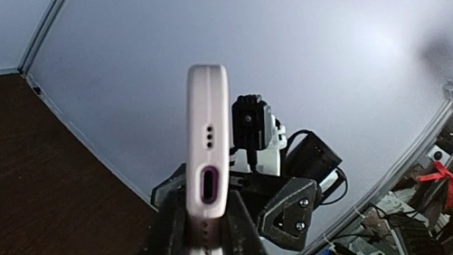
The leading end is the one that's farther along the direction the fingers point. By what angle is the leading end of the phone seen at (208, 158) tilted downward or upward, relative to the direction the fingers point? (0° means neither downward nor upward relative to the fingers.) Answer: 47° up
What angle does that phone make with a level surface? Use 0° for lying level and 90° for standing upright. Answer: 46°
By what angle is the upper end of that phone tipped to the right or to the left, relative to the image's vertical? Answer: 3° right
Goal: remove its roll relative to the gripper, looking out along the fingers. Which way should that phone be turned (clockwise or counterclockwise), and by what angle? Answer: turn it 3° CCW
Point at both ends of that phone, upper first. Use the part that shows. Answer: (212, 65) and (203, 252)
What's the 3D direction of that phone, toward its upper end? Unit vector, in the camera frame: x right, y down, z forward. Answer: x=0.03, y=-1.00, z=0.06
